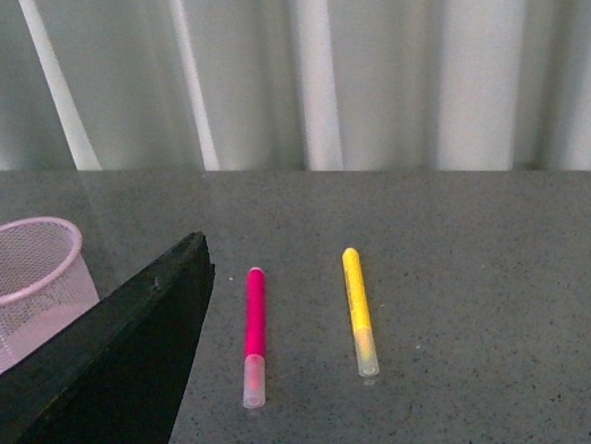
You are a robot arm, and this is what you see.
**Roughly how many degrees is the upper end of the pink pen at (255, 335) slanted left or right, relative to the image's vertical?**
right by 1 degree

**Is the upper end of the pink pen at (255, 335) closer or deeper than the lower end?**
deeper

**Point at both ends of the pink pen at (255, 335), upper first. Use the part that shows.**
(256, 268) and (254, 407)

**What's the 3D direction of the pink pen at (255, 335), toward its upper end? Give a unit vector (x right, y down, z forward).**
x=-0.05, y=-0.65, z=0.76

